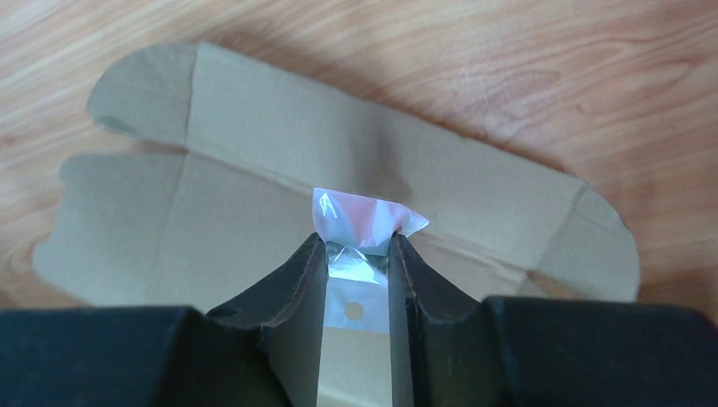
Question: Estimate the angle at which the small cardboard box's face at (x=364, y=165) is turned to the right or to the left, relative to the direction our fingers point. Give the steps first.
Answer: Normal (right, down, forward): (-0.09, 0.28, -0.96)
Fingers: (0.00, -0.77, 0.64)
Result: 6 degrees left.

